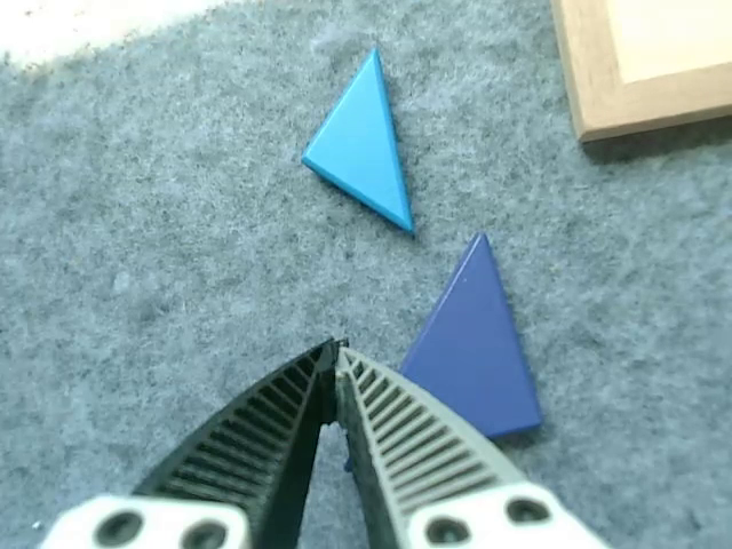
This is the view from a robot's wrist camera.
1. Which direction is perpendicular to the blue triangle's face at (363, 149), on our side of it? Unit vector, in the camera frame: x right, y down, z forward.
[-0.19, -0.06, -0.98]
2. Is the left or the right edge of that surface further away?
the left edge
